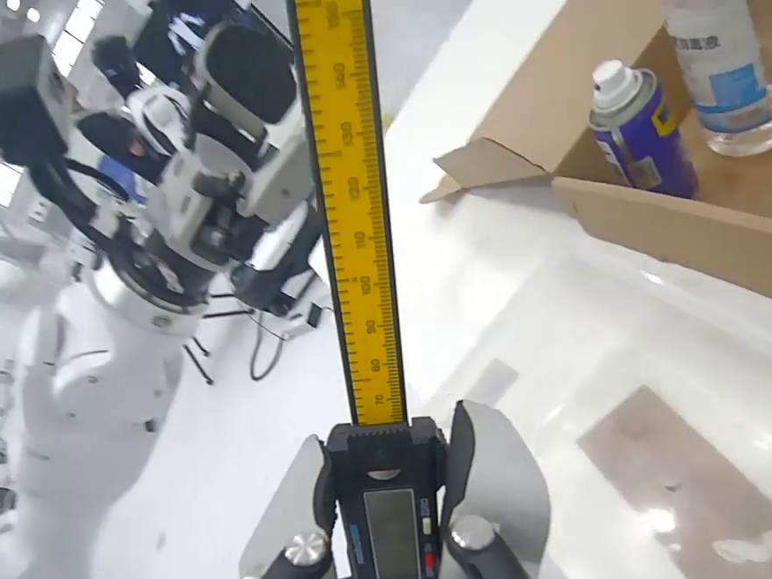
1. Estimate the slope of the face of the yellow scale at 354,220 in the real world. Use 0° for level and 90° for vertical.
68 degrees.
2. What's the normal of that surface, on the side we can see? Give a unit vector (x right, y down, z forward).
(0.01, 0.18, -0.98)
